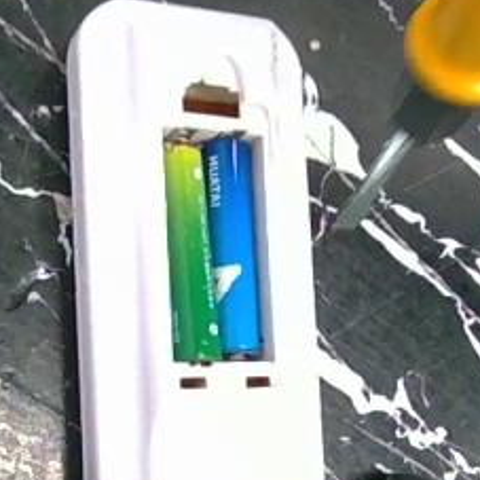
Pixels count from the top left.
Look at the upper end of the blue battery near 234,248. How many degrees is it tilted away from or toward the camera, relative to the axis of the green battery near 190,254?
toward the camera by 2°
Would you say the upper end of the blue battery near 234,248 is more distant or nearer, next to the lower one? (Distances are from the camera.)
more distant
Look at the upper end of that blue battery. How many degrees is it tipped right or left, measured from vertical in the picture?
left by 6°
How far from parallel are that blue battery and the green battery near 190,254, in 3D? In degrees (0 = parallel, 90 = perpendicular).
2°
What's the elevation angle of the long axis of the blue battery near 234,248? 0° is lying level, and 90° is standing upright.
0°
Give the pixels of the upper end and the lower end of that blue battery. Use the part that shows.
223,137 and 244,355
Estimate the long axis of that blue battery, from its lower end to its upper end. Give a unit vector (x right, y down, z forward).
x=-0.10, y=-0.97, z=0.23
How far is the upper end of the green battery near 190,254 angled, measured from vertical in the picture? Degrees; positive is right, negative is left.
-4
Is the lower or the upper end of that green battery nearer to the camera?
the lower end
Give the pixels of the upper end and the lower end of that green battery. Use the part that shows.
181,141 and 198,361
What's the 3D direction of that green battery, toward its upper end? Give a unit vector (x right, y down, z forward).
x=-0.08, y=-0.96, z=0.26
